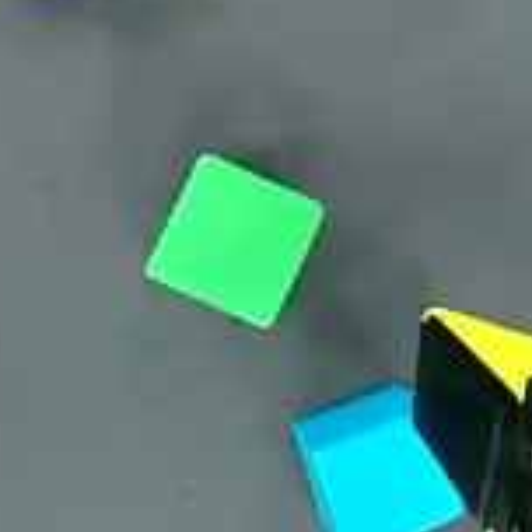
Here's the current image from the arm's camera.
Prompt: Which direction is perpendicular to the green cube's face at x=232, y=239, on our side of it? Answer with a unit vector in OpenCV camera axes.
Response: [0.09, 0.01, -1.00]

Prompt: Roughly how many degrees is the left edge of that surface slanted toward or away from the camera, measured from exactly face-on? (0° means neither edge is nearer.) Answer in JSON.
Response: {"direction": "toward", "degrees": 3}

